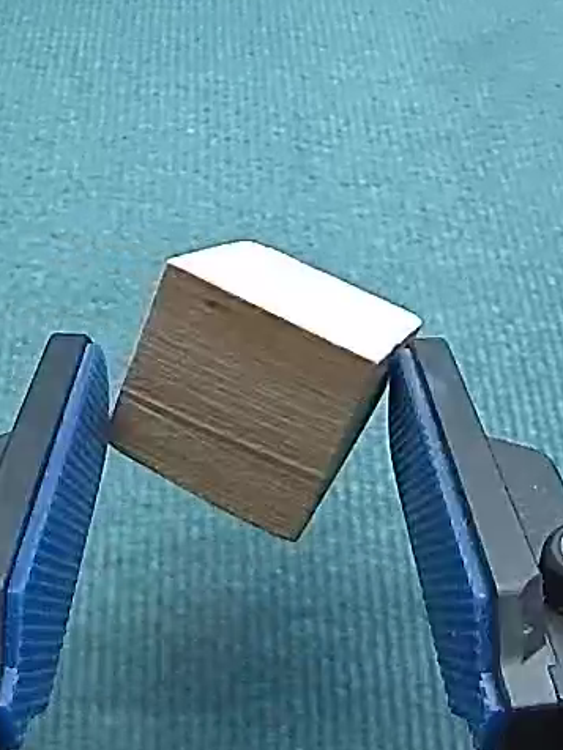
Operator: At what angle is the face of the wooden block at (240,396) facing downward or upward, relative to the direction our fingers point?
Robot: Up by 16°
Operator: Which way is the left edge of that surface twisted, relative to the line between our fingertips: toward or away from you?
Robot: Away
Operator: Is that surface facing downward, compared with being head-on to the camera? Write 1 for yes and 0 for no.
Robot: 1
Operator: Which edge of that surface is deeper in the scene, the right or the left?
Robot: Left
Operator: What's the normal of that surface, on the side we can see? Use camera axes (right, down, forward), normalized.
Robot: [-0.32, 0.25, -0.91]
